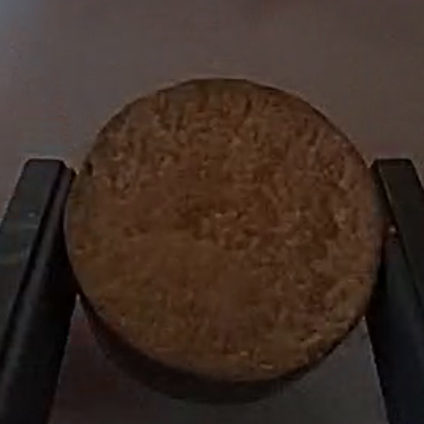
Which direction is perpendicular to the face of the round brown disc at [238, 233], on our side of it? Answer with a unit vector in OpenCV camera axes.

(-0.01, -0.31, -0.95)

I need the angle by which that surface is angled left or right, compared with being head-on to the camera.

1° right

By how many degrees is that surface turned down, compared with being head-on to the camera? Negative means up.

-17

